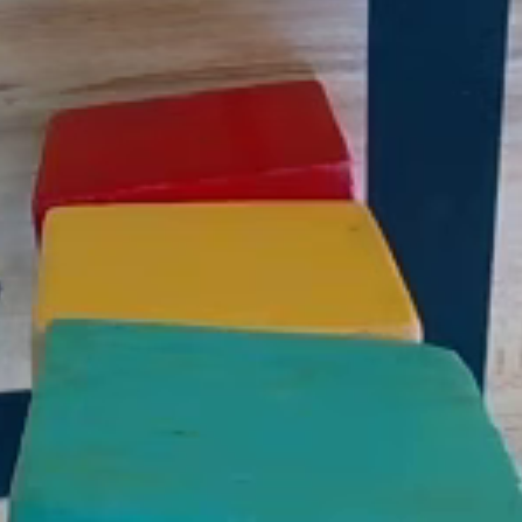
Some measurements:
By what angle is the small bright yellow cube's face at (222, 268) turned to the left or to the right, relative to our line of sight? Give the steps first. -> Normal (right, down, forward): (0.04, -0.93, -0.37)
Result: right by 4°
